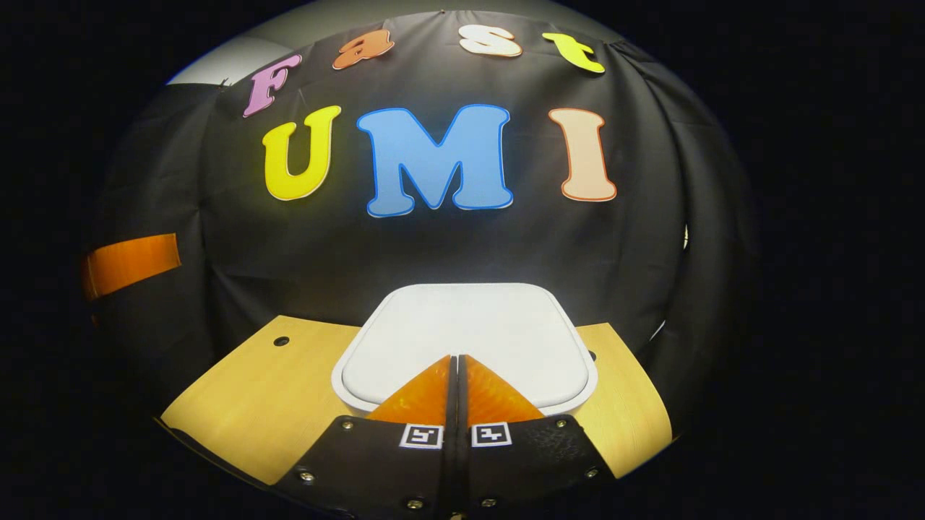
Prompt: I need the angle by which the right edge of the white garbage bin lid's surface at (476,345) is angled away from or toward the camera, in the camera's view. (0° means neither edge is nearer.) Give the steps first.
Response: Normal (right, down, forward): [0.00, -0.94, -0.34]
Result: 3 degrees away from the camera.

